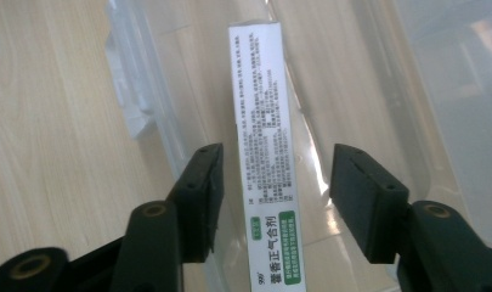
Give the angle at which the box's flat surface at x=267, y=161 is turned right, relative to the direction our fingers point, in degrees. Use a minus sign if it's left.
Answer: 0
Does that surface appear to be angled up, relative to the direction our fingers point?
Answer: yep
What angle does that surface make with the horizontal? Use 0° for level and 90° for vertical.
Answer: 1°
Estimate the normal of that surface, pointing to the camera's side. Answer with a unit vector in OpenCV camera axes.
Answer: x=-0.02, y=-0.03, z=-1.00
